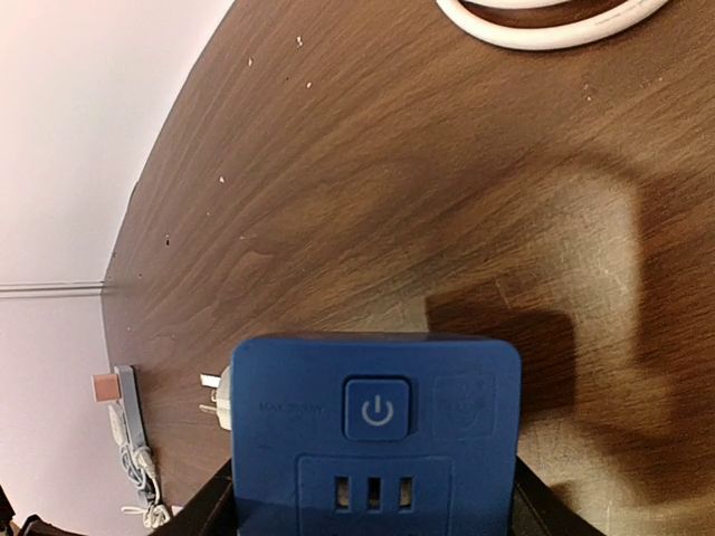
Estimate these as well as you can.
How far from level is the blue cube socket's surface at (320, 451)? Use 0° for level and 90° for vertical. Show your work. Normal (right, down, forward): [-0.03, -0.14, -0.99]
Up: [-0.70, 0.02, -0.71]
Result: 44 deg
